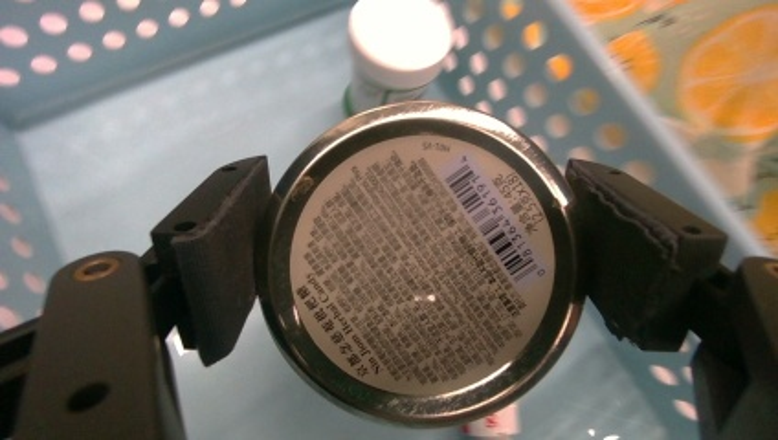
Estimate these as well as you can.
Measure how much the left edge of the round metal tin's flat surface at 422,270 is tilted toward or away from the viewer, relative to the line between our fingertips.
0 deg
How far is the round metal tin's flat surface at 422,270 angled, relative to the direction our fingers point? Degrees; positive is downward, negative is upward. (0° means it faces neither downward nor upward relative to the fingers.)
-16
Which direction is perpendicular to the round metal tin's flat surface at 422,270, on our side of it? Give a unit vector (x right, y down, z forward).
(-0.01, 0.03, -1.00)
